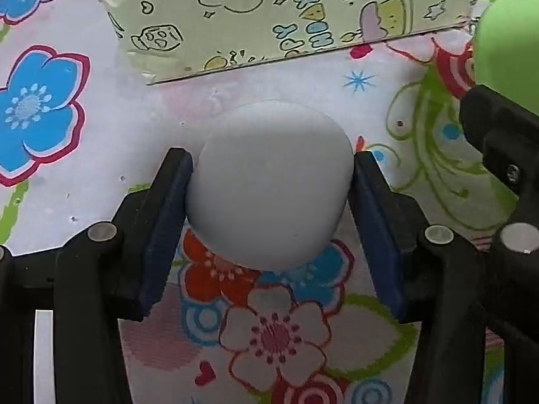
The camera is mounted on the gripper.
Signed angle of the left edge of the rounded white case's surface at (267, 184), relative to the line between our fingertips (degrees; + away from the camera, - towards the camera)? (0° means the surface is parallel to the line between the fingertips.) 8
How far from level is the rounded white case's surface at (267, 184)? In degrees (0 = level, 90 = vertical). 6 degrees
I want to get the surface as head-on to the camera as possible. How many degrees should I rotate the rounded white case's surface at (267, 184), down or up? Turn it down by 19 degrees
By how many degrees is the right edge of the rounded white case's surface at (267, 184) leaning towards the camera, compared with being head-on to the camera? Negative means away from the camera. 7
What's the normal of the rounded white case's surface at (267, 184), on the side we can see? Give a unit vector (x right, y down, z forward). x=-0.11, y=-0.29, z=-0.95
